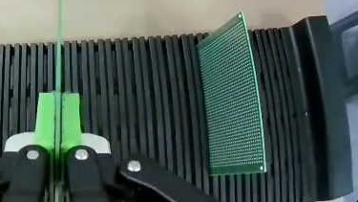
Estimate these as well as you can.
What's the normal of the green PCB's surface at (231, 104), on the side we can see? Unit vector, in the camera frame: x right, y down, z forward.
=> (-0.90, 0.03, -0.44)
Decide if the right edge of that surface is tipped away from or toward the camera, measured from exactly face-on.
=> toward the camera
